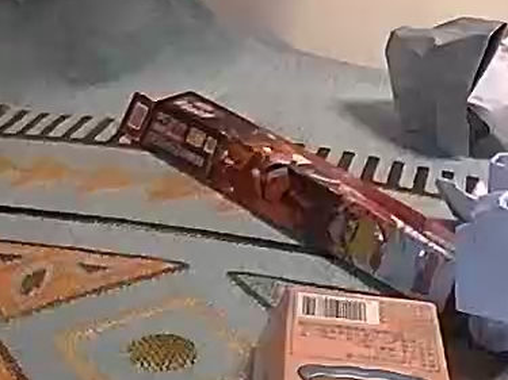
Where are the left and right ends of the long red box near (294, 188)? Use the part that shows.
(132, 98) and (456, 282)
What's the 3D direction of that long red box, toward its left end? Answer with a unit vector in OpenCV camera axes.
[-0.64, -0.39, 0.66]
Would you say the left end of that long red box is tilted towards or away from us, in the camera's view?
away
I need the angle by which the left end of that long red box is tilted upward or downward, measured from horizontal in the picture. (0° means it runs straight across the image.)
up by 30°
